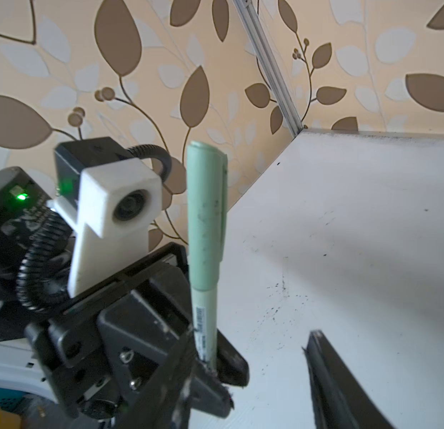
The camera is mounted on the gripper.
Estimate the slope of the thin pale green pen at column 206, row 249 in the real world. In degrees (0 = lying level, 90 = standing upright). 52 degrees.
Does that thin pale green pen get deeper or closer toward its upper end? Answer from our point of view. Closer.
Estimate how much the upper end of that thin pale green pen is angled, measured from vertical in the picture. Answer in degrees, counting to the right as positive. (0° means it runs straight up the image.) 1
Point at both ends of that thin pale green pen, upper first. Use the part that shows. column 208, row 142 and column 203, row 373
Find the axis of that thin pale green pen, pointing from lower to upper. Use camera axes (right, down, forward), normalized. x=0.05, y=-0.89, z=-0.46
